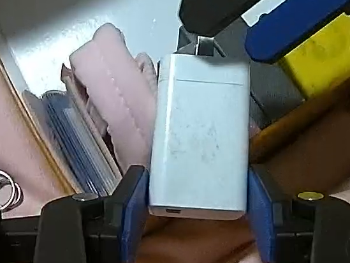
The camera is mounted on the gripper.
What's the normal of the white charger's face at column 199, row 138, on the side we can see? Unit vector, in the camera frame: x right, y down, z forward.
x=0.06, y=-0.35, z=-0.94
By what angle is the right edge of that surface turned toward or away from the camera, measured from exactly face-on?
6 degrees away.
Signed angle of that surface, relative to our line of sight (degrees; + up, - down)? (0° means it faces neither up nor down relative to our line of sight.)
19
